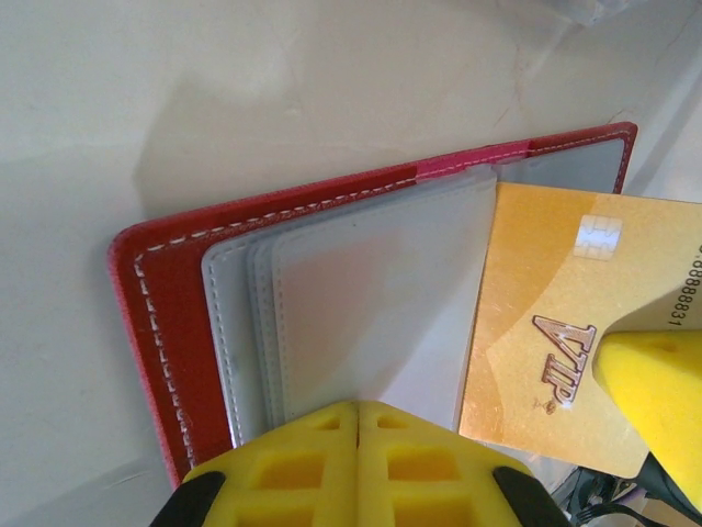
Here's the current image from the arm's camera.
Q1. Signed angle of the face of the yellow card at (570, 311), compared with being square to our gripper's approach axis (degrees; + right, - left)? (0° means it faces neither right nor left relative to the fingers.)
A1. -16

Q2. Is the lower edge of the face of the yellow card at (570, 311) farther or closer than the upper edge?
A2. farther

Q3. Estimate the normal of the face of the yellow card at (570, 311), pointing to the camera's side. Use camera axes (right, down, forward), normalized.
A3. (-0.29, 0.33, -0.90)

